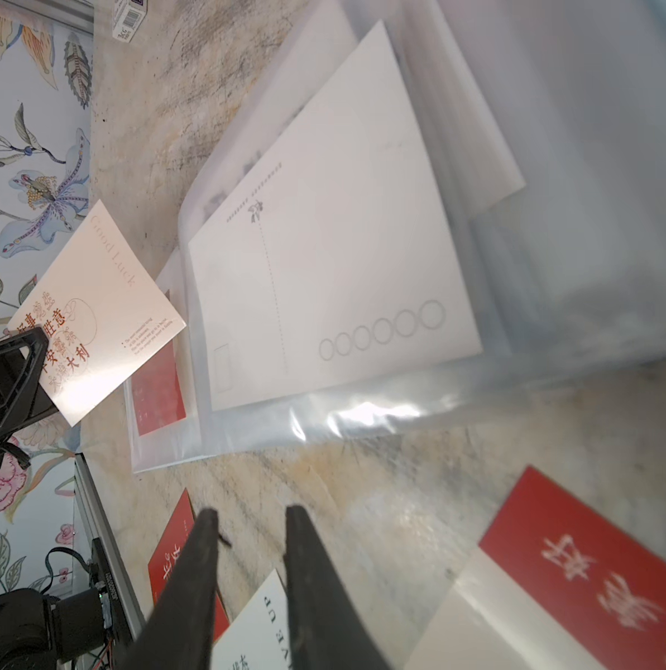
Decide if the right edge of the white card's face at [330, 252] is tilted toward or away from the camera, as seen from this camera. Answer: Toward the camera.
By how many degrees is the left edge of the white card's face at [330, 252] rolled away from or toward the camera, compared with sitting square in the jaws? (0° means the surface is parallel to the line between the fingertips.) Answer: 55° away from the camera.
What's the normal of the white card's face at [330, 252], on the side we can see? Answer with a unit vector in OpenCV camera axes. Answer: [-0.69, 0.06, -0.73]
